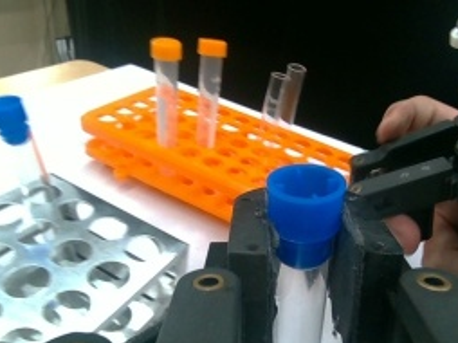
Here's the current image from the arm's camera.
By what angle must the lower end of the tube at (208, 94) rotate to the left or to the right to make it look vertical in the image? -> Turn it to the right by 4 deg.
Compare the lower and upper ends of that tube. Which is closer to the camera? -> The upper end.
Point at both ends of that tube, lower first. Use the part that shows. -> (205, 146) and (212, 39)
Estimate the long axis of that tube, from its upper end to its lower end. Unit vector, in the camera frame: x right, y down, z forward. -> [-0.10, 0.93, 0.35]
